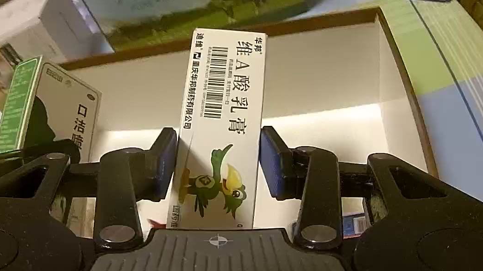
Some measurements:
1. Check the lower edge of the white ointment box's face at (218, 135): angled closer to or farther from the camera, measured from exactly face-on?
Closer to the camera.
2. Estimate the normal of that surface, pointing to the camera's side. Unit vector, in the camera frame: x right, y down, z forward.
[0.04, -0.20, -0.98]
